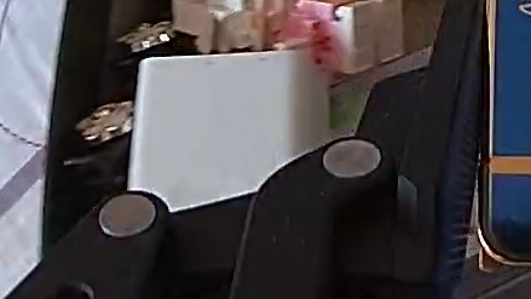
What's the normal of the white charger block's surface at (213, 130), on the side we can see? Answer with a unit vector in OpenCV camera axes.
(-0.33, -0.29, -0.90)

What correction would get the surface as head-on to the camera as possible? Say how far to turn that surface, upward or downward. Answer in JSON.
{"turn": "down", "degrees": 20}

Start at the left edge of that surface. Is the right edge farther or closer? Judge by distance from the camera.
Closer

